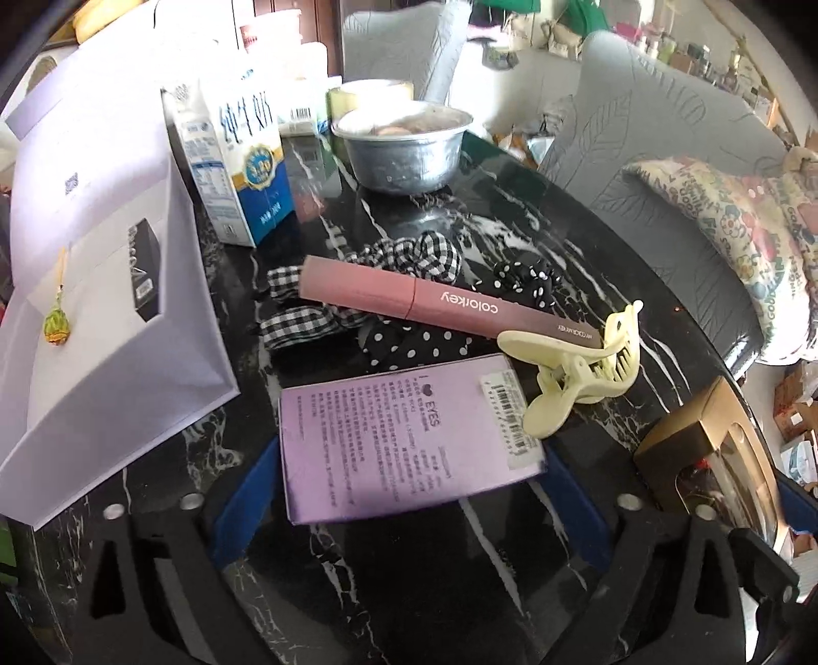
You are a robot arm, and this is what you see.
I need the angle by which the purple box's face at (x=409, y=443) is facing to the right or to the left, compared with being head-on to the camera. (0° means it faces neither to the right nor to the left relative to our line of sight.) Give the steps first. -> Normal (right, down, forward): [0.02, -0.56, -0.83]
Result: 2 deg to the right
